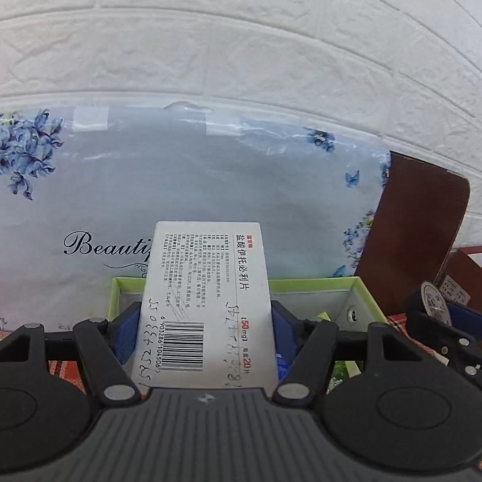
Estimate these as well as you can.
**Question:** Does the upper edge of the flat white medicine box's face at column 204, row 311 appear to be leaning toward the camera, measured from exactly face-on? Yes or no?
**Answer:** no

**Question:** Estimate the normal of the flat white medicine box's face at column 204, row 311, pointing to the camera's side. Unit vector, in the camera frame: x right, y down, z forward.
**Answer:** x=0.09, y=-0.63, z=-0.77

